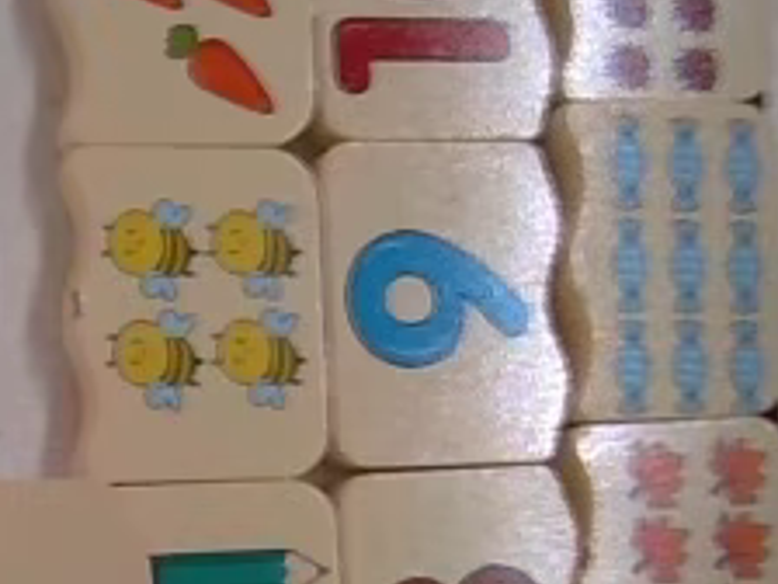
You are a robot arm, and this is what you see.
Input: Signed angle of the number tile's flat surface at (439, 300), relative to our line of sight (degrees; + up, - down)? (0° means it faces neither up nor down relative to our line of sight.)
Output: 14
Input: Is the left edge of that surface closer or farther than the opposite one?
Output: Closer
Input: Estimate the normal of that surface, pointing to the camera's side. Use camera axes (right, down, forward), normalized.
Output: x=0.48, y=-0.22, z=-0.85
